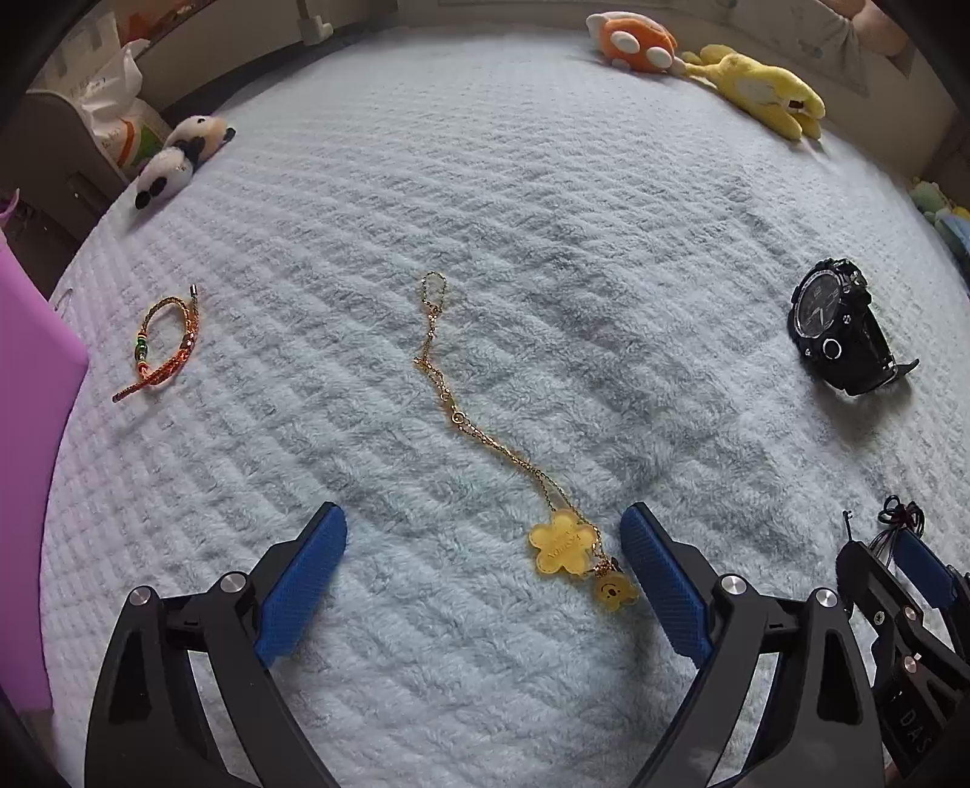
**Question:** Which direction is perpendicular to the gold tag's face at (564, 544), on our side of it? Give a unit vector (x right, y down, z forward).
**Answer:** x=-0.08, y=-0.46, z=-0.89

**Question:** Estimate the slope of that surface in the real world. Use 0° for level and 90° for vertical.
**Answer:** 3 degrees

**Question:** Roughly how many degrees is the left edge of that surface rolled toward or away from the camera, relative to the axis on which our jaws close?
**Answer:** away by 5 degrees

